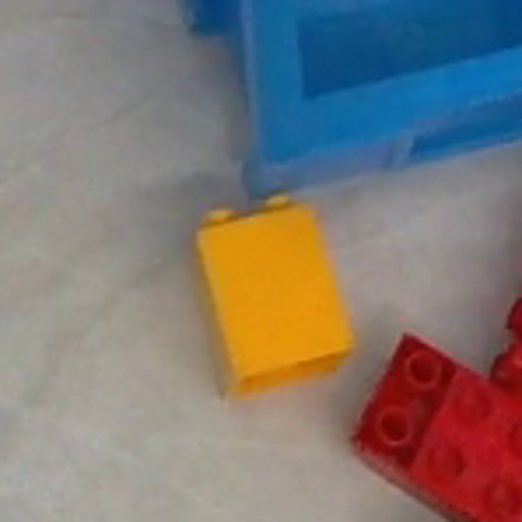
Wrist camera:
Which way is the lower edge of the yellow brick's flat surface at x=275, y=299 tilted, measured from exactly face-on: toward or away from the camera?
toward
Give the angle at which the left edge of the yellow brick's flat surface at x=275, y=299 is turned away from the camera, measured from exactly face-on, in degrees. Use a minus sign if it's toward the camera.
-6
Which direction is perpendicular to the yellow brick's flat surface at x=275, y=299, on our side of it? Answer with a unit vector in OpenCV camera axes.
[0.10, -0.24, -0.97]
